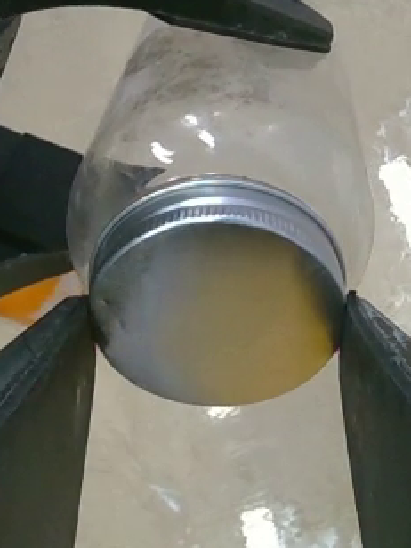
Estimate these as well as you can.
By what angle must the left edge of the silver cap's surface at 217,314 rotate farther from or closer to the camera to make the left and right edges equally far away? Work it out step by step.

Normal (right, down, forward): [-0.01, 0.57, -0.82]
Result: turn it farther from the camera by 1°

